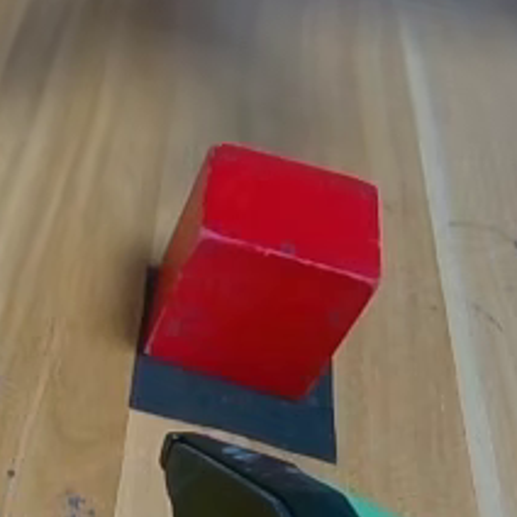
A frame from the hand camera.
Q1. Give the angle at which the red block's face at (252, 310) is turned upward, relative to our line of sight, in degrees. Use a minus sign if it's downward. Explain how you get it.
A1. Normal (right, down, forward): (-0.02, 0.58, -0.81)
Result: -39

